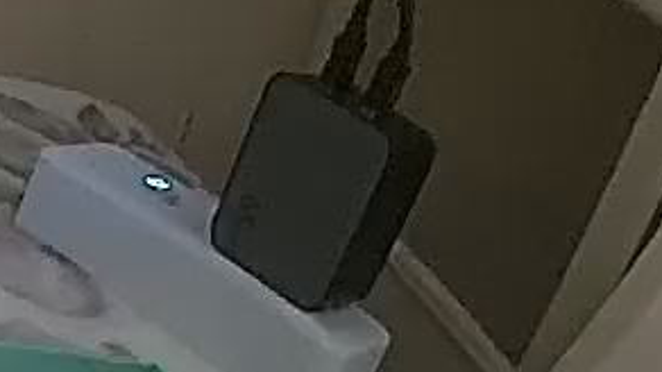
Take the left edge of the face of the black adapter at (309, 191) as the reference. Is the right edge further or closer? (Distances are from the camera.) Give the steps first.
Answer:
Normal (right, down, forward): (-0.37, 0.10, -0.92)
Result: closer
